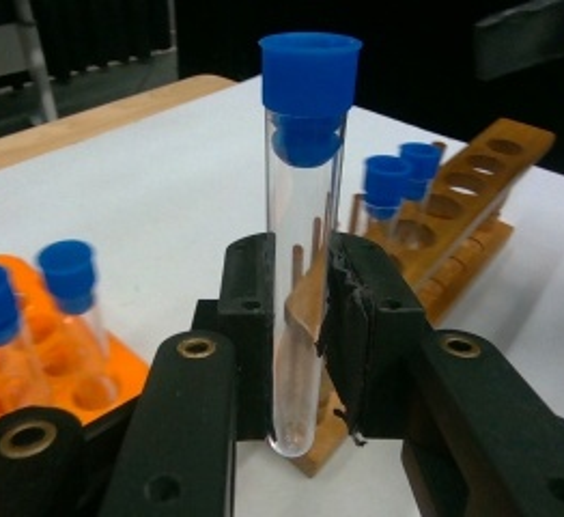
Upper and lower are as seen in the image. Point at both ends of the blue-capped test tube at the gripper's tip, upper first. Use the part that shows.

(x=305, y=33) and (x=294, y=456)

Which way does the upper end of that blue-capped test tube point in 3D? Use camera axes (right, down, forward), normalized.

x=0.00, y=-0.83, z=-0.56

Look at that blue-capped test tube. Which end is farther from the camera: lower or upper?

the lower end

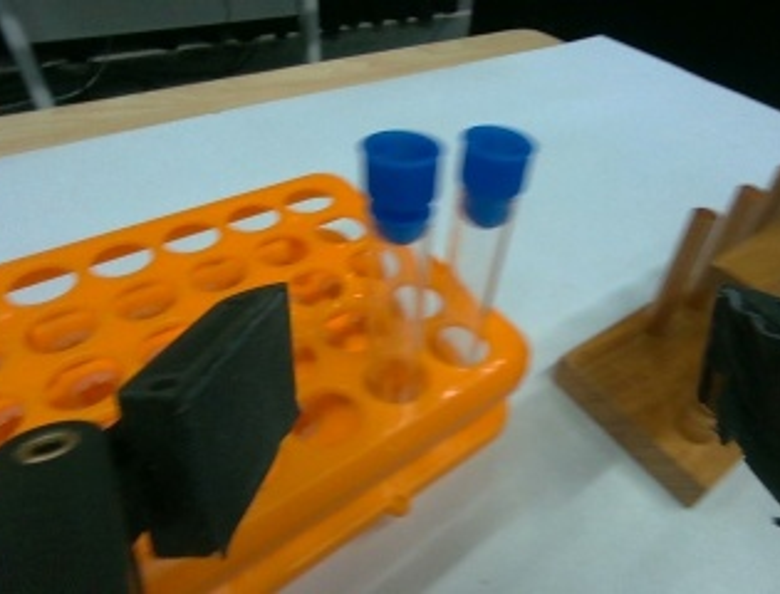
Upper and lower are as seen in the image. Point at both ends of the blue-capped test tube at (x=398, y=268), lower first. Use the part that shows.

(x=396, y=402) and (x=400, y=131)

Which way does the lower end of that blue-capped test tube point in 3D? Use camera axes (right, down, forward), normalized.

x=0.00, y=0.71, z=0.70

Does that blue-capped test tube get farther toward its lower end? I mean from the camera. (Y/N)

Y

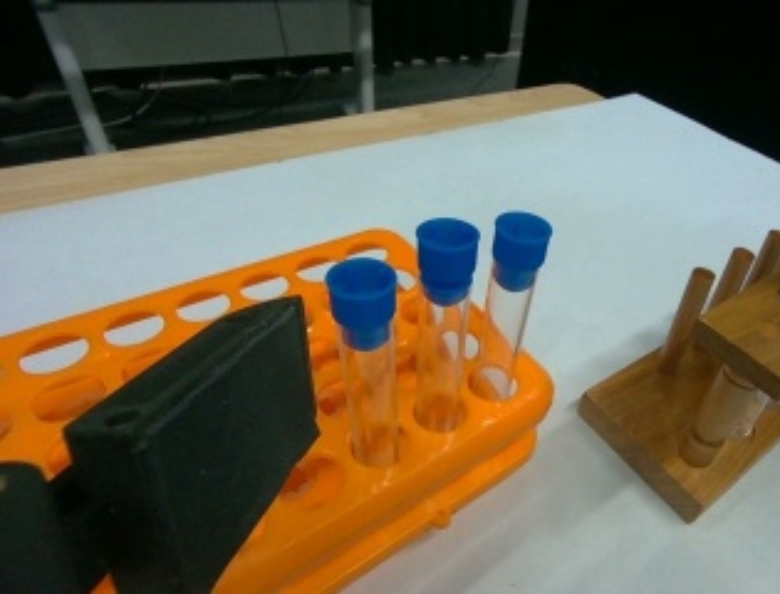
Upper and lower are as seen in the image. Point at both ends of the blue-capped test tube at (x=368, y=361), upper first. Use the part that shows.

(x=359, y=258) and (x=379, y=467)

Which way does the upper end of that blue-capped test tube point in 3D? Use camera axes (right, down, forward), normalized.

x=-0.04, y=-0.78, z=-0.62

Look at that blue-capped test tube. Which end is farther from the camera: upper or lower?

the lower end

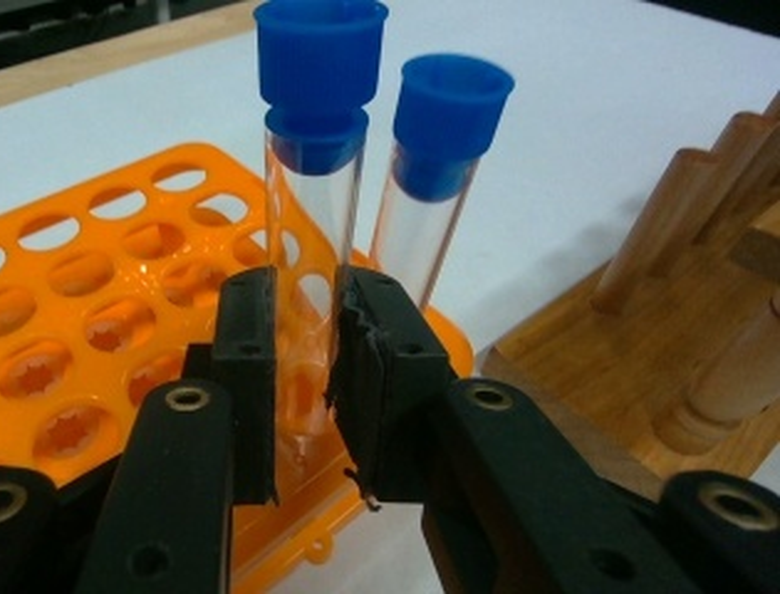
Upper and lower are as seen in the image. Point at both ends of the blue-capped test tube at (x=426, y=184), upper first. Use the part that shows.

(x=459, y=56) and (x=397, y=300)

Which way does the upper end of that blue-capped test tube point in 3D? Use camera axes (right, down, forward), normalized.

x=0.14, y=-0.61, z=-0.78

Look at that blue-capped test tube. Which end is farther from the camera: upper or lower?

the lower end

